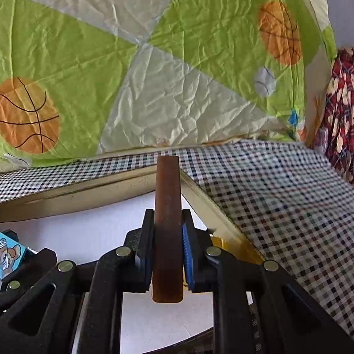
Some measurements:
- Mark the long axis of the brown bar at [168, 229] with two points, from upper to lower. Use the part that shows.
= [167, 155] and [169, 302]
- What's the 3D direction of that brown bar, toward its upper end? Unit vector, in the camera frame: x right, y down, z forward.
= [-0.04, -0.82, 0.57]
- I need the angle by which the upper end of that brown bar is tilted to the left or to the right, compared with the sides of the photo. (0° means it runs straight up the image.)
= To the left by 1 degree
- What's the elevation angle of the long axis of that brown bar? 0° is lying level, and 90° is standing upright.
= 21 degrees
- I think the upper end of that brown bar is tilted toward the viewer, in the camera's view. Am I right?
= No
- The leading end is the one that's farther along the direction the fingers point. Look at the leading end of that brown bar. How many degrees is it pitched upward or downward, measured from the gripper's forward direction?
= Upward by 37 degrees
